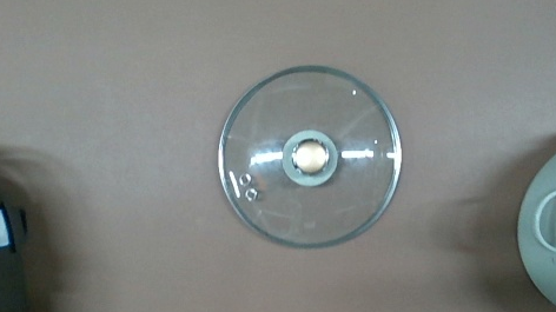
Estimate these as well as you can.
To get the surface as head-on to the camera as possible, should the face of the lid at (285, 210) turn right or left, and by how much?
0°.

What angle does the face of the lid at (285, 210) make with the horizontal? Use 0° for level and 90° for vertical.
0°.

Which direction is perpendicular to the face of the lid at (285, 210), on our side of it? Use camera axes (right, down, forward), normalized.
x=-0.01, y=-0.06, z=-1.00

